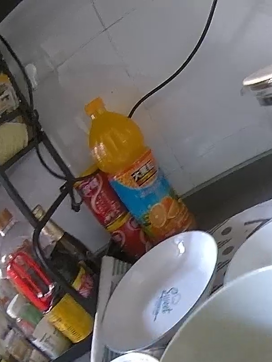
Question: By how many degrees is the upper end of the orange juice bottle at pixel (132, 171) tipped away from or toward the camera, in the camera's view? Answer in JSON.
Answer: {"direction": "toward", "degrees": 5}

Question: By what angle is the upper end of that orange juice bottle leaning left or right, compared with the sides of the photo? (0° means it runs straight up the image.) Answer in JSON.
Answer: {"direction": "left", "degrees": 31}

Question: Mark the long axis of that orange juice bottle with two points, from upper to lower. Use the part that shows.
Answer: (93, 99) and (176, 241)

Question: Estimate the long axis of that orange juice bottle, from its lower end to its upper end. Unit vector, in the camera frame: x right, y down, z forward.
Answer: [-0.55, -0.83, -0.12]

